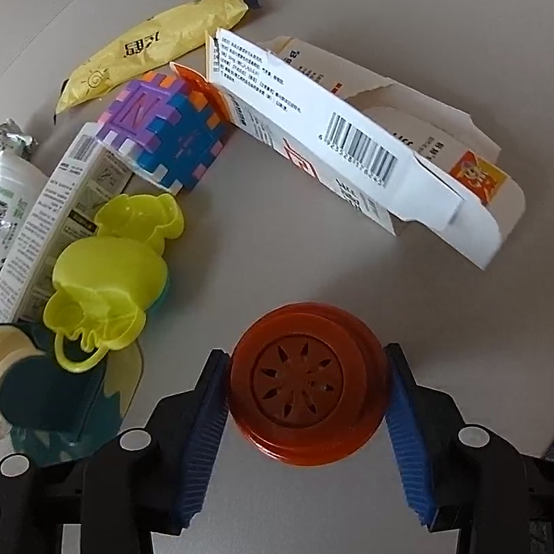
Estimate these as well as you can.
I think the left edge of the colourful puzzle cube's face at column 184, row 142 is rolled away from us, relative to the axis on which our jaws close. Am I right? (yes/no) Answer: no
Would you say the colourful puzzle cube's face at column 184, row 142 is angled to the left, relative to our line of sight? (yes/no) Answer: no
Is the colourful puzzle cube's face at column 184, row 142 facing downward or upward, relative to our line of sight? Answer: downward
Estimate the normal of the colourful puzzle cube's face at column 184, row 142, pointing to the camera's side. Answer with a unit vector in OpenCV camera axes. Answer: (0.78, 0.47, -0.42)
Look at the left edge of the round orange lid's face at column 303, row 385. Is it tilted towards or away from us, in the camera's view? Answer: away from us
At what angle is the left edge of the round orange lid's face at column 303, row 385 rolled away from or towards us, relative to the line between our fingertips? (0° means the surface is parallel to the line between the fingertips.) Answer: 12° away from us
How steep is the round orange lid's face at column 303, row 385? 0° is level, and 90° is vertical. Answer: 2°
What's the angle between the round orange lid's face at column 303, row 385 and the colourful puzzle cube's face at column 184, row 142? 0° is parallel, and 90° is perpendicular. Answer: 88°
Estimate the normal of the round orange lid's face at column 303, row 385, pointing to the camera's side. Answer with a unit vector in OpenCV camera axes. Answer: (-0.27, -0.29, -0.92)
